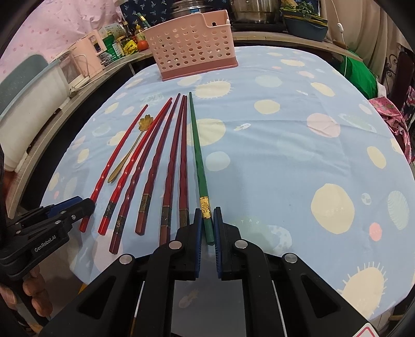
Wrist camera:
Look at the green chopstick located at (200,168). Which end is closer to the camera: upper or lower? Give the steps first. Ends: upper (190,92); lower (211,245)
Axis, lower to upper (right, down, forward): [-0.14, -0.78, 0.61]
Result: The lower end
